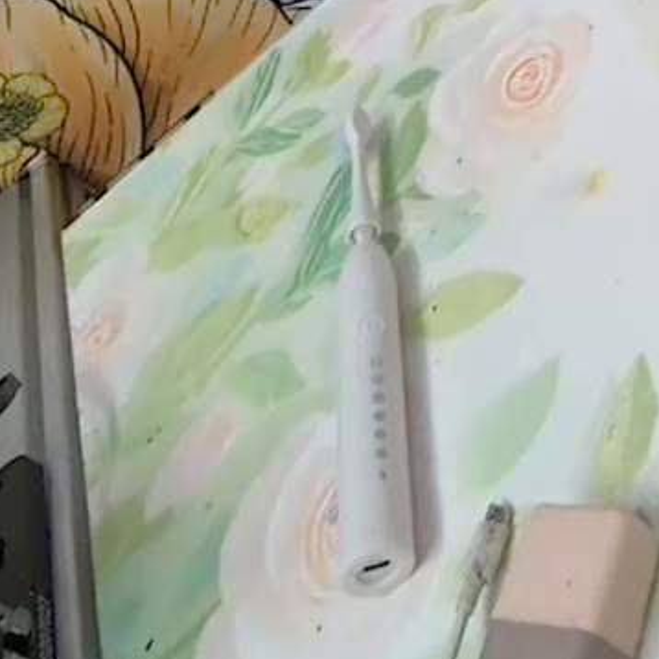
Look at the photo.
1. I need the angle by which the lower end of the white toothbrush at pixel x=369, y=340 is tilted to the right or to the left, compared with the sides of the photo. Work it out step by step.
Ends: lower x=377, y=593; upper x=363, y=113
Result: 2° right
